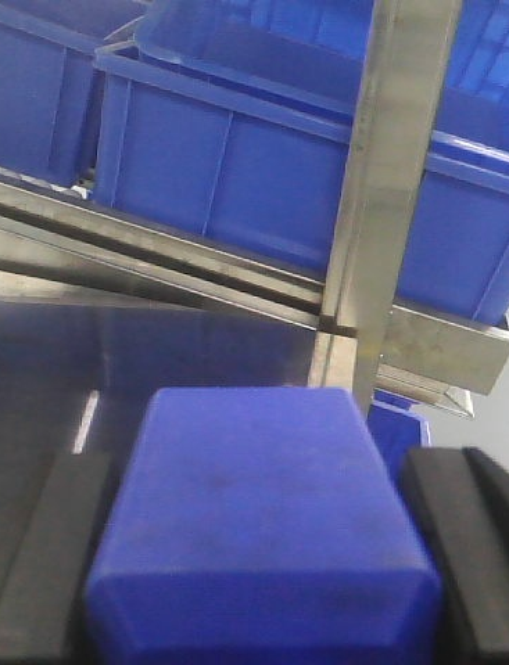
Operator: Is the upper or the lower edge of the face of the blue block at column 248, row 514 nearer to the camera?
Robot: Lower
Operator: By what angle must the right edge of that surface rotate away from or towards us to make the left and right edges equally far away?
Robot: Turn it away from us by 2 deg
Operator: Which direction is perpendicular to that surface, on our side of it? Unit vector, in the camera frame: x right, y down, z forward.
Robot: [-0.02, -0.92, -0.38]
